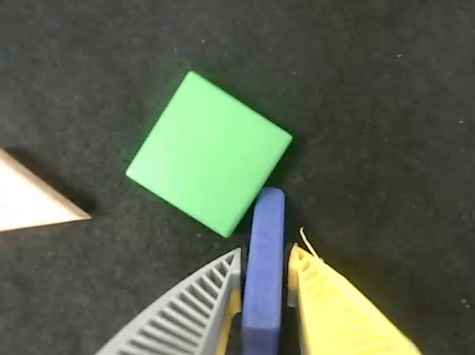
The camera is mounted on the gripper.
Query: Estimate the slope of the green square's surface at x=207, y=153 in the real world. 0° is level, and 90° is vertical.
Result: 3°
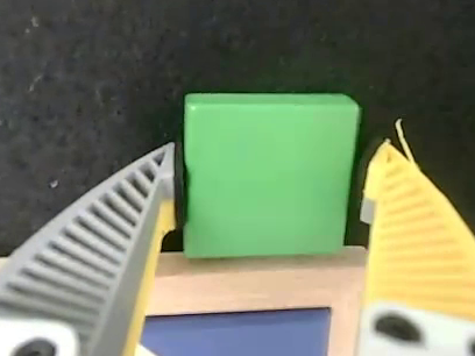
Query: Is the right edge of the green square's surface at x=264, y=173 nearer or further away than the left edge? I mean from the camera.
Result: further away
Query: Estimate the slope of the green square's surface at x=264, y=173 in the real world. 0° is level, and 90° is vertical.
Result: 1°
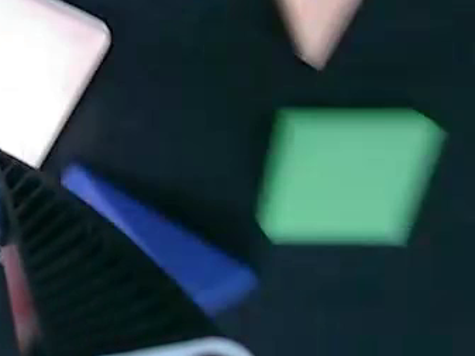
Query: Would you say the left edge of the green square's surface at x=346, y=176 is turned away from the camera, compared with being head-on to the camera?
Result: no
